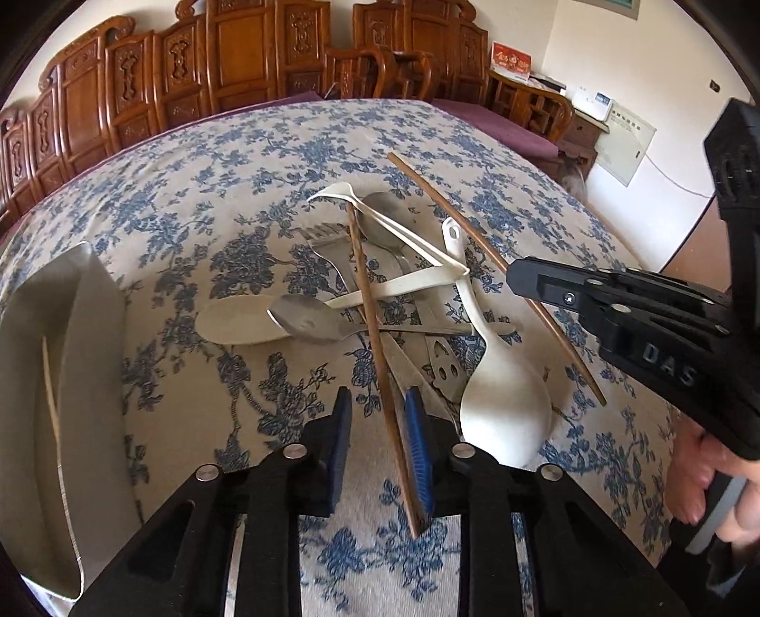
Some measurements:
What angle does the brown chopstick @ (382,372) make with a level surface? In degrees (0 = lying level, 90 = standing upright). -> 3°
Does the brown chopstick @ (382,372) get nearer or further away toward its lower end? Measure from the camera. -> nearer
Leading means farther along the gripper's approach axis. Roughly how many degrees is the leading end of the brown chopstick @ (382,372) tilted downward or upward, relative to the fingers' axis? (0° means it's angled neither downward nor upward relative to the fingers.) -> upward by 44°
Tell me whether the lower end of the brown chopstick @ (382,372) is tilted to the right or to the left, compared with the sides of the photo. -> to the right
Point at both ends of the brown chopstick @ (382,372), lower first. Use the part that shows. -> (416,538) and (349,203)
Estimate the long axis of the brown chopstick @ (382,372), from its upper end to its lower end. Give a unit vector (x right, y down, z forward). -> [0.18, 0.83, -0.53]
